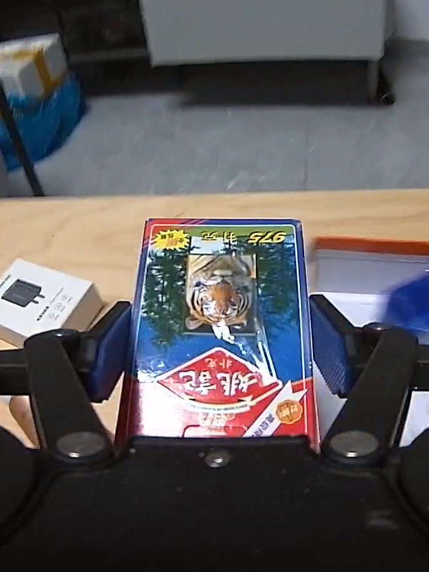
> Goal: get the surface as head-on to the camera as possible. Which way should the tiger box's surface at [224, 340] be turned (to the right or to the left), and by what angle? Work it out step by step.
Normal (right, down, forward): x=-0.02, y=-0.50, z=-0.87
Result: 0°.
